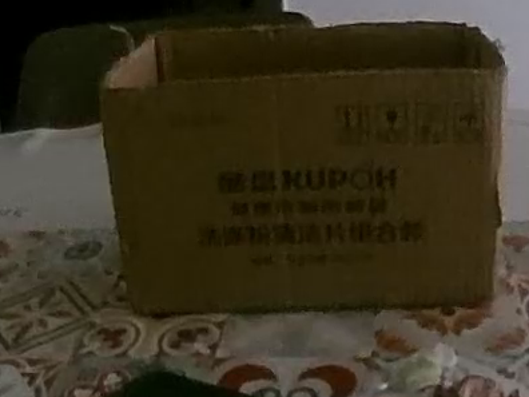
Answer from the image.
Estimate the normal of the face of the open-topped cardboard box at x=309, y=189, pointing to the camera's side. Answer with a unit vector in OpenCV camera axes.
x=-0.11, y=0.41, z=-0.91
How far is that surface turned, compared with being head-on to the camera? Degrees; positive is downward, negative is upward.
23
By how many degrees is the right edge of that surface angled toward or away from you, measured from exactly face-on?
Toward by 4°
